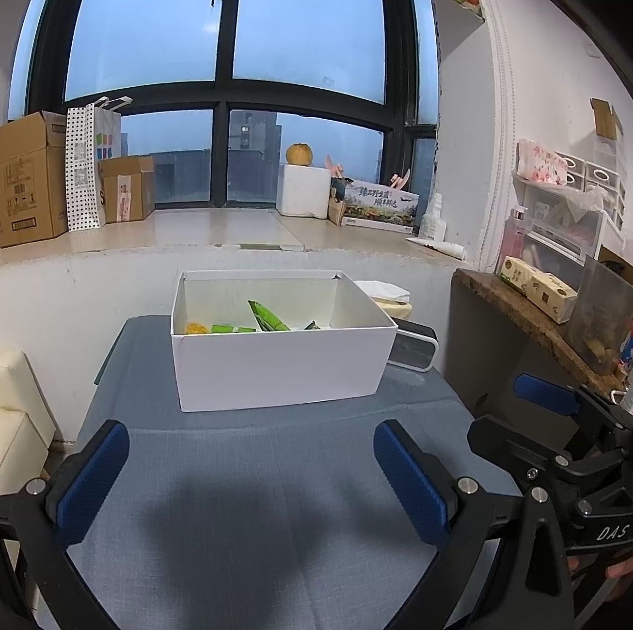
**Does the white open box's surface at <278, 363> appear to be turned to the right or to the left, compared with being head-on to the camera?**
To the right

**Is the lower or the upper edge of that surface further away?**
The lower edge

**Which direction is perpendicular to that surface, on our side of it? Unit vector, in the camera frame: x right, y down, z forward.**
(0.32, 0.49, -0.81)

